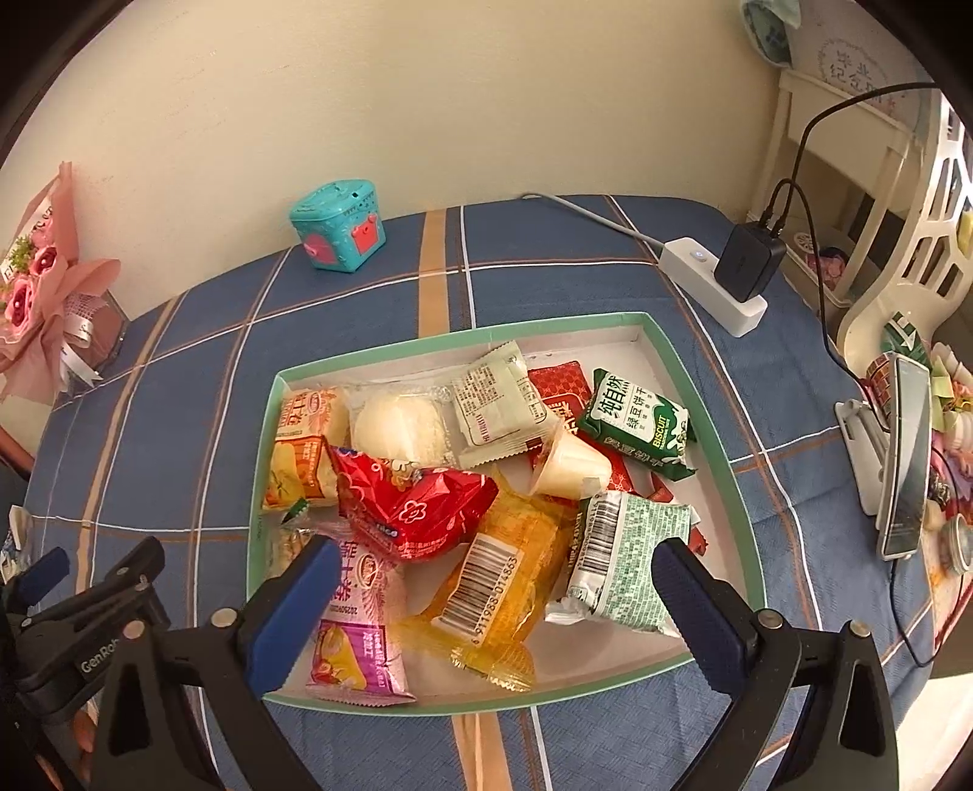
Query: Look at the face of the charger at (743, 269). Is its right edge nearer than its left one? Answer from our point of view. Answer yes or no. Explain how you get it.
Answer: Normal (right, down, forward): x=-0.85, y=0.47, z=-0.24
Result: yes
